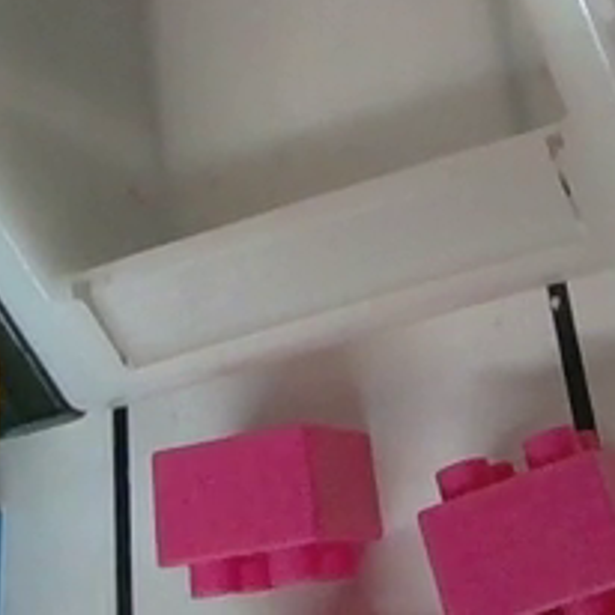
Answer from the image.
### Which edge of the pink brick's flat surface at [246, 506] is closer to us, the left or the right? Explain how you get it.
Normal (right, down, forward): [-0.39, -0.15, -0.91]
Result: Right.

